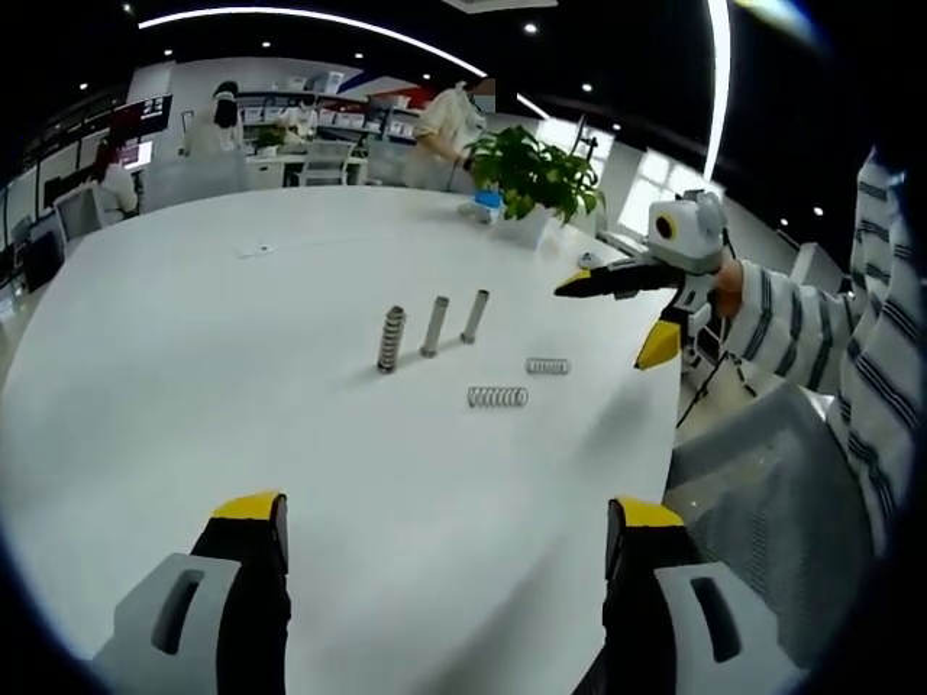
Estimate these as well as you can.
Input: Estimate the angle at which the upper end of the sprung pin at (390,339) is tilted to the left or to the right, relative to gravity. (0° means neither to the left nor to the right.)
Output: To the right by 2 degrees
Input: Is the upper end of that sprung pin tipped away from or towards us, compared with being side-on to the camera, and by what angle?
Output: Towards us by 36 degrees
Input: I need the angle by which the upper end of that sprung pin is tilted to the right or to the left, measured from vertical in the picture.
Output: To the right by 12 degrees
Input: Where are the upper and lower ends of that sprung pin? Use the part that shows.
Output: (398,306) and (384,373)
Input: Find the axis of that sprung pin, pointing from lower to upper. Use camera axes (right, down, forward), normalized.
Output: [0.30, -0.78, -0.55]
